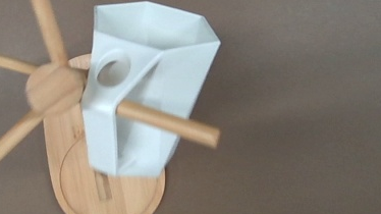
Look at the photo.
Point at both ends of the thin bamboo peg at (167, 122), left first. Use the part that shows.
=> (118, 105) and (218, 139)
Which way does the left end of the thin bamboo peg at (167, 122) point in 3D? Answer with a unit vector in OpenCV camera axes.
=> (-0.93, -0.30, 0.20)
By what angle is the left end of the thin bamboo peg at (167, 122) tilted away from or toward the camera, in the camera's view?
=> away from the camera by 14°
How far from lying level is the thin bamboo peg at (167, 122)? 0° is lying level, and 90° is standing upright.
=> 22°
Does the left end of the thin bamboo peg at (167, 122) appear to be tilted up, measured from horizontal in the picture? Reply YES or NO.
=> YES
